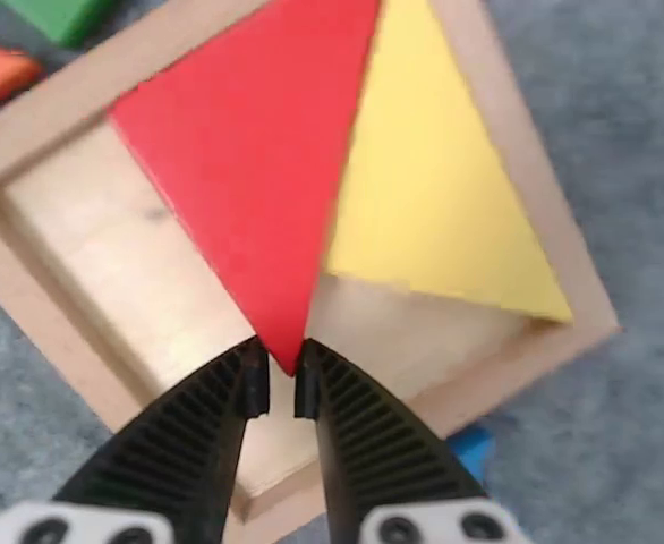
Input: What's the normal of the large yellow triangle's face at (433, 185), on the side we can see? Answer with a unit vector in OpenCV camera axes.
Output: [0.20, 0.23, -0.95]
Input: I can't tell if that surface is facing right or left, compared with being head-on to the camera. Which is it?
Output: Right.
